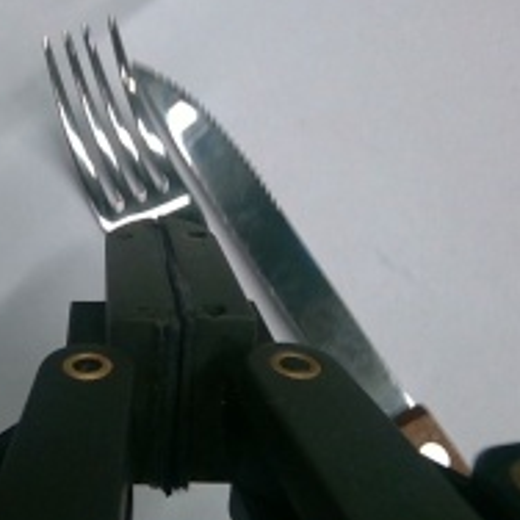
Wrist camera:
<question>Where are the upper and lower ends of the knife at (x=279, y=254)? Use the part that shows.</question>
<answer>(x=135, y=63) and (x=446, y=478)</answer>
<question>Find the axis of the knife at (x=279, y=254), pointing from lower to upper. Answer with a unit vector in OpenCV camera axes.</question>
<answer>(-0.56, -0.80, 0.22)</answer>
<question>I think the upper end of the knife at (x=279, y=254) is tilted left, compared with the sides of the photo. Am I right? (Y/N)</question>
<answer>Y</answer>
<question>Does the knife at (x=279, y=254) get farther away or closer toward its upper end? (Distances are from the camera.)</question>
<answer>Farther away</answer>
